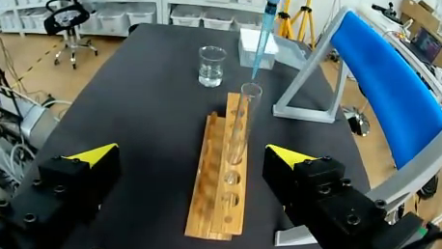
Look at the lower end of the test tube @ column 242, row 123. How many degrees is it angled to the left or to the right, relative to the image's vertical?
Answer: Left by 15 degrees.
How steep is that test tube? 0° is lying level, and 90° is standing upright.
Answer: 88 degrees.
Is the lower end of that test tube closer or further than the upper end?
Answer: Further.
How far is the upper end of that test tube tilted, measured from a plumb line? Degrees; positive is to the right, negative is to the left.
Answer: -2
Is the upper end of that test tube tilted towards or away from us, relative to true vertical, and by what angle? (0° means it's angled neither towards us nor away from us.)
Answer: 0 degrees.
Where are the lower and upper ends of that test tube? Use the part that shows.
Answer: column 231, row 164 and column 252, row 82
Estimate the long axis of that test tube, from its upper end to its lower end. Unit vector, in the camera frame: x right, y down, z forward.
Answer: (-0.09, 0.64, 0.76)
